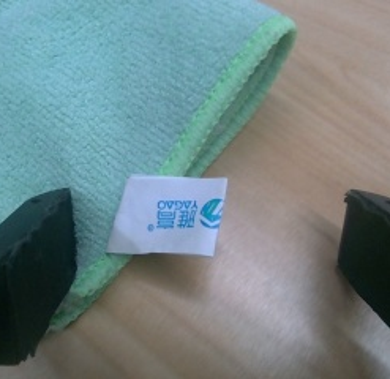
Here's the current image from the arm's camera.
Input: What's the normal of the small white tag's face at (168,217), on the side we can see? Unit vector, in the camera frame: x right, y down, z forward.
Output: (-0.25, -0.15, -0.96)
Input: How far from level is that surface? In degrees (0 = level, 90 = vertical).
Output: 23°
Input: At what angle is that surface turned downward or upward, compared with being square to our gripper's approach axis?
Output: 27° up
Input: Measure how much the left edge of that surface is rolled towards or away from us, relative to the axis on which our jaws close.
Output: 18° away
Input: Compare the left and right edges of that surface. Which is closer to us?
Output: Right
